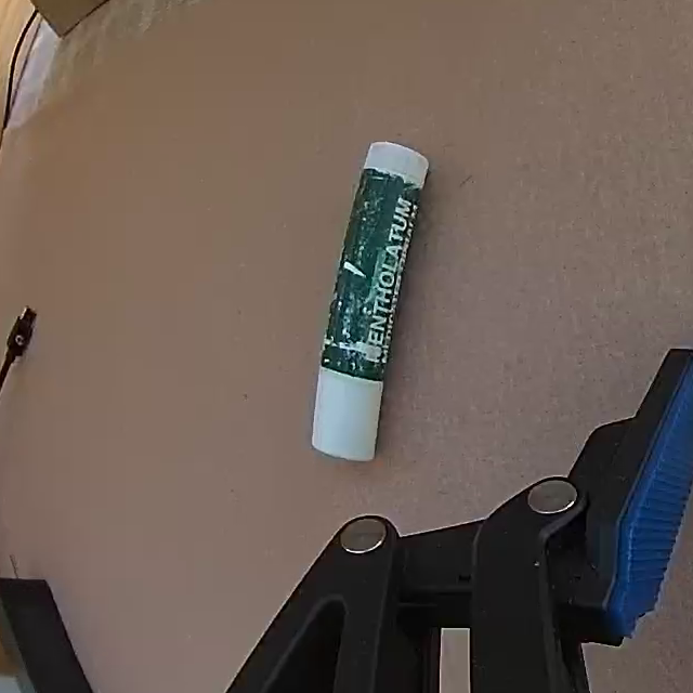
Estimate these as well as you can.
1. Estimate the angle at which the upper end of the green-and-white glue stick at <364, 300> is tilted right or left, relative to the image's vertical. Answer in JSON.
{"direction": "right", "degrees": 10}
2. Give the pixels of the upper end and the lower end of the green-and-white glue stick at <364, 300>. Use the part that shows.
<400, 145> and <345, 459>
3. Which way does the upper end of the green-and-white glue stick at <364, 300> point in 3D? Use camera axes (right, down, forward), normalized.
(0.19, -0.98, -0.03)
